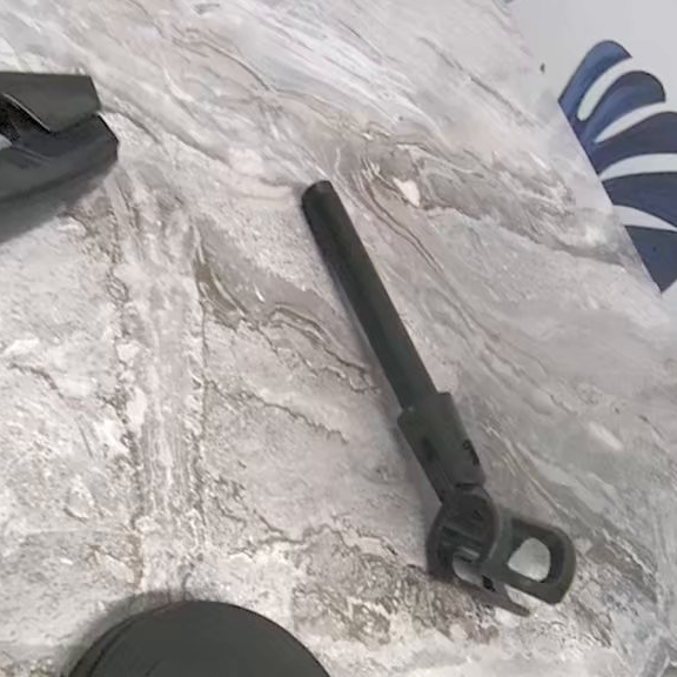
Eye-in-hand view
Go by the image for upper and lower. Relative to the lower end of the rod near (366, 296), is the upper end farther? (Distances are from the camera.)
Yes.
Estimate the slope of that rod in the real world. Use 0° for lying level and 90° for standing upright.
1 degree.
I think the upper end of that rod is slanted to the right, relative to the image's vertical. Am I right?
No.
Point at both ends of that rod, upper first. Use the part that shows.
(310, 186) and (421, 404)
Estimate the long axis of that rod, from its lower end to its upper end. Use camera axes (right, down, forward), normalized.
[-0.46, -0.85, 0.27]
